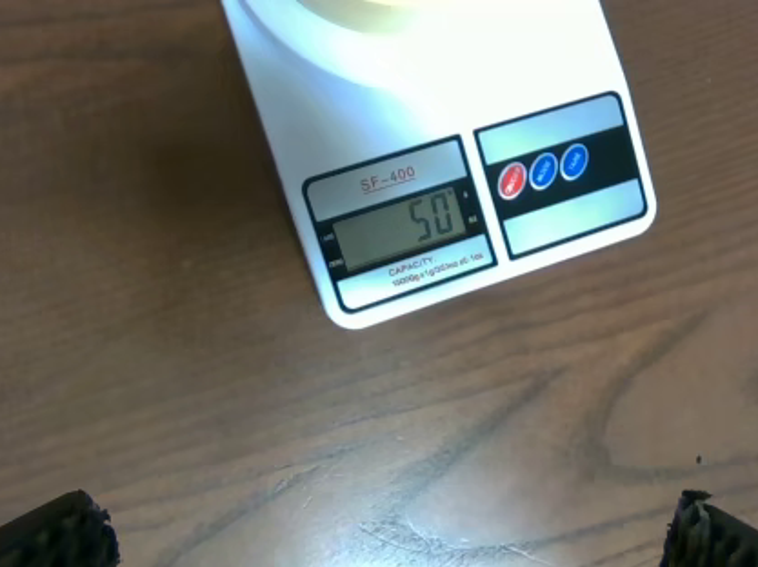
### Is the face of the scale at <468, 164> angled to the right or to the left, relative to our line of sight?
To the right.

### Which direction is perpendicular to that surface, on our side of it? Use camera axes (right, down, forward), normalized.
[0.15, -0.01, -0.99]

